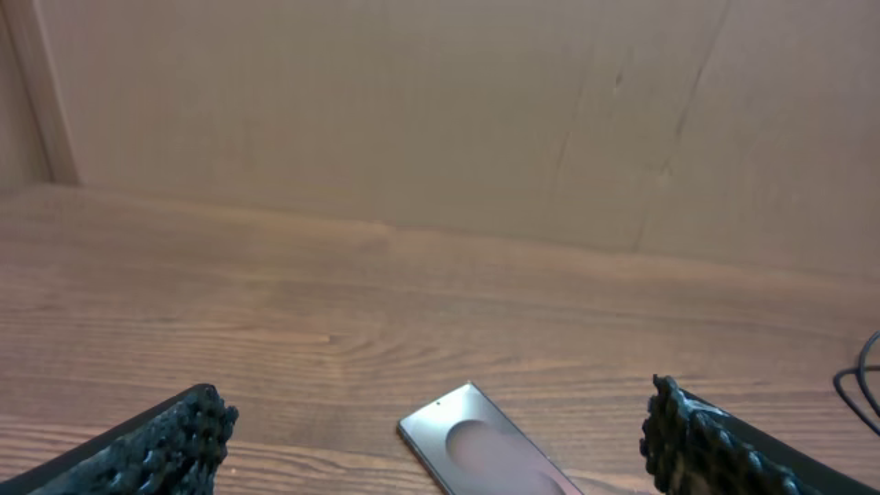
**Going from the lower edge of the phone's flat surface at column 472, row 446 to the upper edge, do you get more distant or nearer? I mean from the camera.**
more distant

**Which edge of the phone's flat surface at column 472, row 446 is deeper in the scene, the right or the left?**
the right edge

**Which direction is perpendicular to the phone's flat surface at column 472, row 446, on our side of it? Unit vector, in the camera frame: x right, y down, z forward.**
[0.10, -0.85, -0.52]

